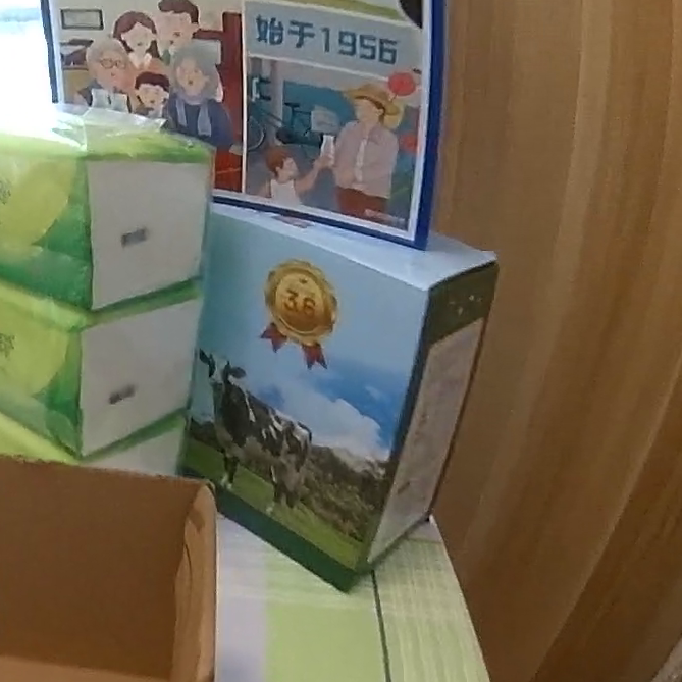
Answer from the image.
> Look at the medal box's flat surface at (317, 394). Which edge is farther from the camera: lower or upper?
lower
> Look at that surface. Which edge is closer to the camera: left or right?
right
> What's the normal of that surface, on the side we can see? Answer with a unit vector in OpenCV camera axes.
(-0.46, 0.24, -0.86)
